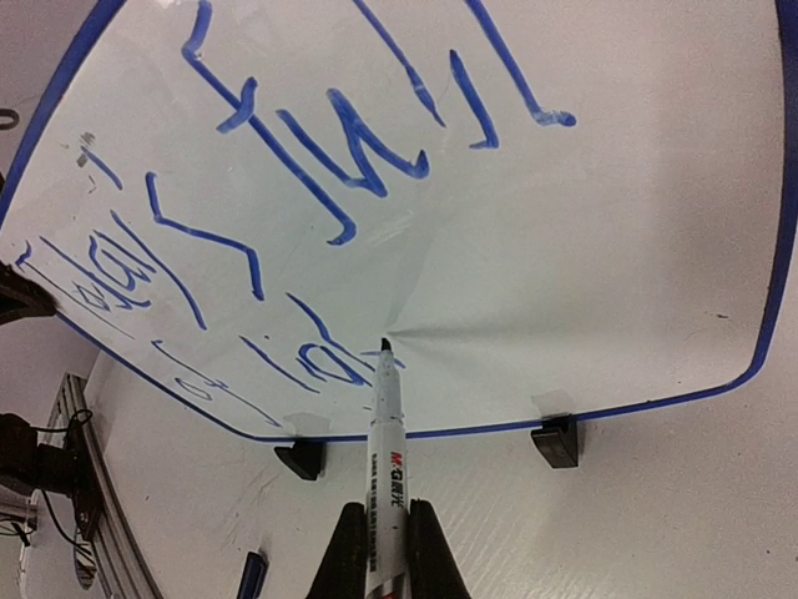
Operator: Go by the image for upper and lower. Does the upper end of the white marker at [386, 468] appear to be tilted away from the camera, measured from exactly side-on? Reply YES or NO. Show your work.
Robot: Ends: upper [387, 338]; lower [386, 598]
Axis, lower to upper (right, down, forward): (-0.02, -0.55, 0.84)
Result: YES
